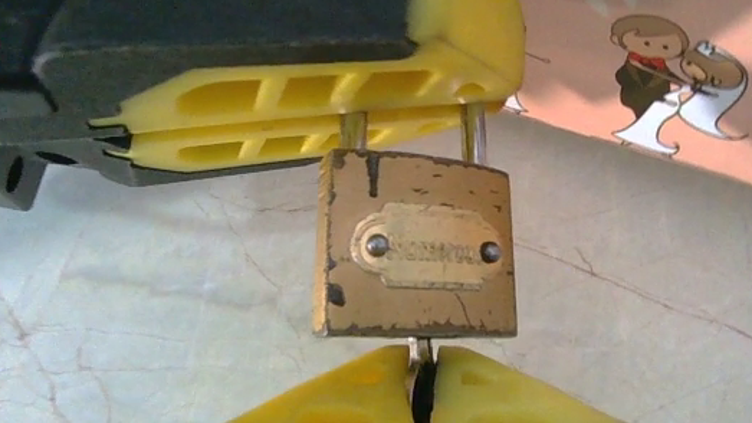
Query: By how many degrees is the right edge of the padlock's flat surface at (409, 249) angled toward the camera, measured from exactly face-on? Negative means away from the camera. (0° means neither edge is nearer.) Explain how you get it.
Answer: Normal (right, down, forward): x=0.27, y=-0.21, z=-0.94
Result: -19
